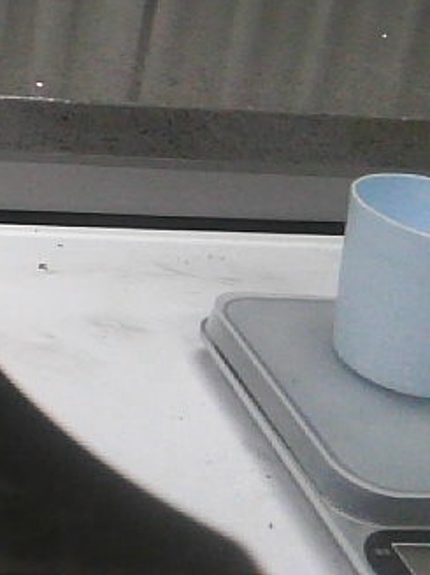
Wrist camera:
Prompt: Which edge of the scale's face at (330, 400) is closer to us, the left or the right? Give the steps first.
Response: Normal (right, down, forward): (0.20, -0.86, -0.47)
Result: left

